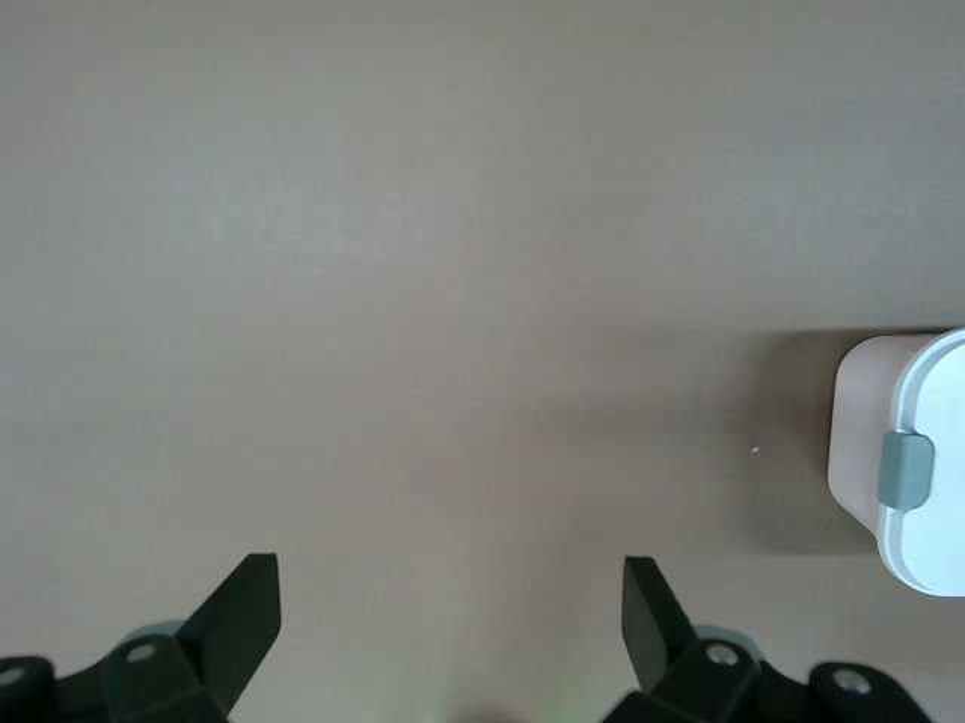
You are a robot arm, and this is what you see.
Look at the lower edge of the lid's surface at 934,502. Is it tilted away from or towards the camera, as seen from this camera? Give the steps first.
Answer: Normal (right, down, forward): x=0.01, y=0.17, z=-0.98
Result: Away from the camera.
